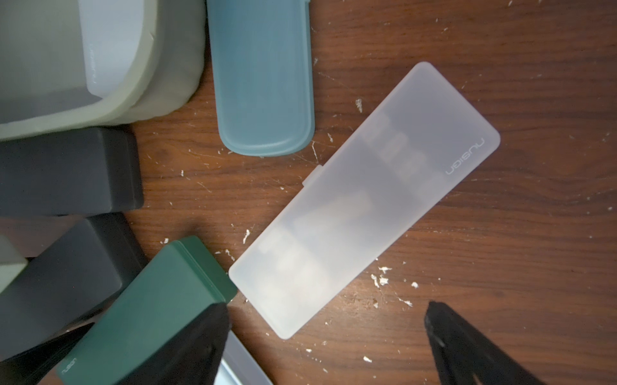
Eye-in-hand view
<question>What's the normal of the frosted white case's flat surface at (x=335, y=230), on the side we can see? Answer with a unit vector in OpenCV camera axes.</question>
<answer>[-0.19, 0.06, -0.98]</answer>
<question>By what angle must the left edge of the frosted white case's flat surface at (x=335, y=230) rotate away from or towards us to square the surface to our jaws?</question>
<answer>turn it towards us by 9°</answer>
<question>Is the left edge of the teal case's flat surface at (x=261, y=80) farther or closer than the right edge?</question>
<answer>farther</answer>
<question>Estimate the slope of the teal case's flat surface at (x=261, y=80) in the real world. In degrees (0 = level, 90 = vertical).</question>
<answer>2°</answer>
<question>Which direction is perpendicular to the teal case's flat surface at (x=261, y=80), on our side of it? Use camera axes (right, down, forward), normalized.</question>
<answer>[-0.17, 0.08, -0.98]</answer>
